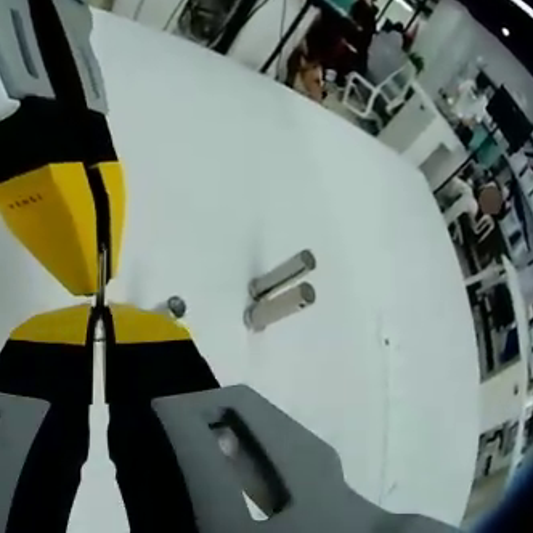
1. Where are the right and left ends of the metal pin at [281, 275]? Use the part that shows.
[314, 256] and [248, 292]
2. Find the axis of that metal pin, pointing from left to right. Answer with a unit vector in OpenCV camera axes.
[0.68, -0.37, -0.63]
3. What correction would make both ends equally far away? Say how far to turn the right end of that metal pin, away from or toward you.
turn it away from me by 38 degrees
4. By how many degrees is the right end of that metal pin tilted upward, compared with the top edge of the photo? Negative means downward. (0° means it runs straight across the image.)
29
